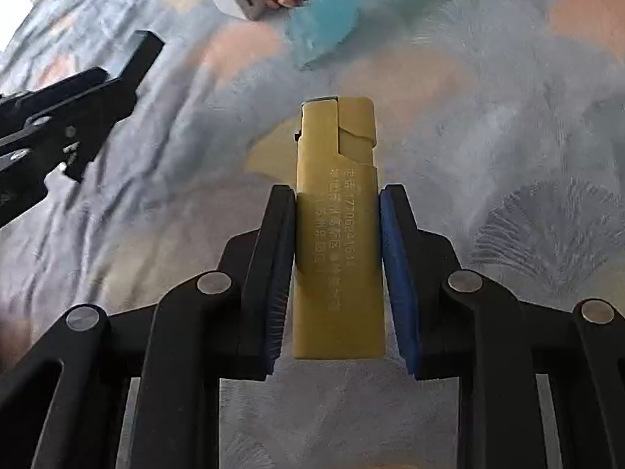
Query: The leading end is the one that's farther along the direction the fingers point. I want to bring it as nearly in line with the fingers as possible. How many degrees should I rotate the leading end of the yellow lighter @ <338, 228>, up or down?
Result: Turn it down by 38°.
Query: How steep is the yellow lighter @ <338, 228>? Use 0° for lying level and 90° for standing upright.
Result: 3°.
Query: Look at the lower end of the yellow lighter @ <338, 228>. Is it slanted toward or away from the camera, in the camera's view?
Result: Toward the camera.
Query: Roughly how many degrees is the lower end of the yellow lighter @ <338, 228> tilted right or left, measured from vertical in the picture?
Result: 0°.
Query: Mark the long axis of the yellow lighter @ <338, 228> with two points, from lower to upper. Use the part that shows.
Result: <337, 358> and <338, 97>
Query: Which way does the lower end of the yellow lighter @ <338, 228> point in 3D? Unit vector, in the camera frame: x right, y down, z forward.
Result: (-0.03, 0.95, -0.31)
